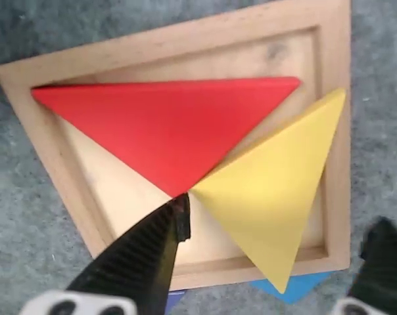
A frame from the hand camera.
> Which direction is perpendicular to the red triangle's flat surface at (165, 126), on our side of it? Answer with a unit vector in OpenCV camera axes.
[-0.02, 0.46, -0.89]
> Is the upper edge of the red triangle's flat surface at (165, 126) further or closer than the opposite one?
closer
